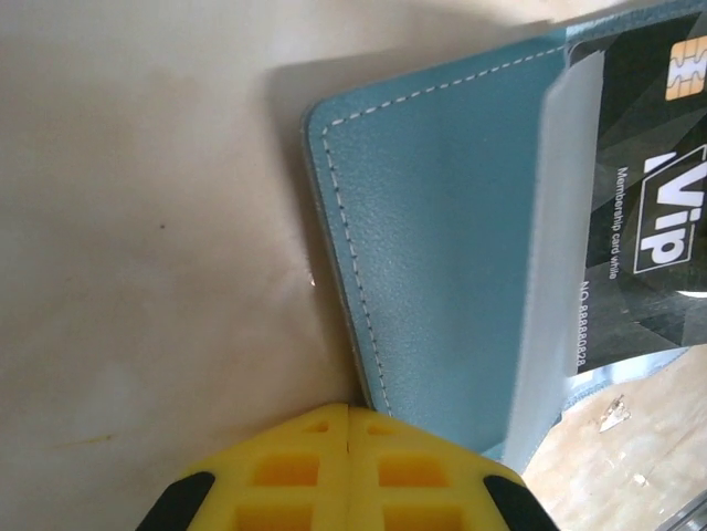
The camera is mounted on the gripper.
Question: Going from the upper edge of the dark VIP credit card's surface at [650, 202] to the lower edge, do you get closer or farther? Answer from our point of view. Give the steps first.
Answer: Normal (right, down, forward): (0.19, 0.41, -0.89)
Result: Farther

